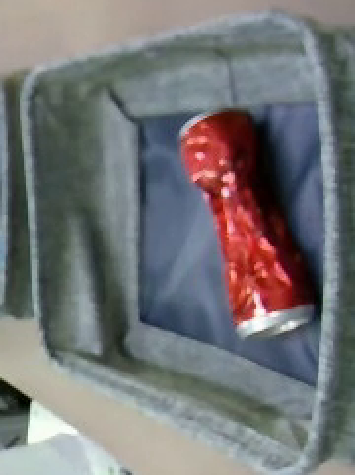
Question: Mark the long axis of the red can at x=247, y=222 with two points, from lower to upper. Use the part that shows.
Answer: x=280, y=334 and x=206, y=114

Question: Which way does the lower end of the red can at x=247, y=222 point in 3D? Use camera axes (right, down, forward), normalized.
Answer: [0.30, 0.92, -0.24]

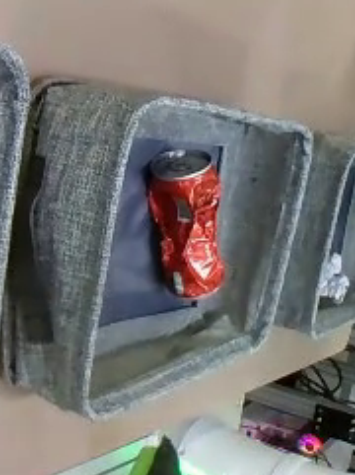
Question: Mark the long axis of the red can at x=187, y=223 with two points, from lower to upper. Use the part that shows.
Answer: x=198, y=297 and x=177, y=149

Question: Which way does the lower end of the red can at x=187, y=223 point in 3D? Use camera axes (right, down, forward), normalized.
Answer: [0.13, 0.86, 0.50]

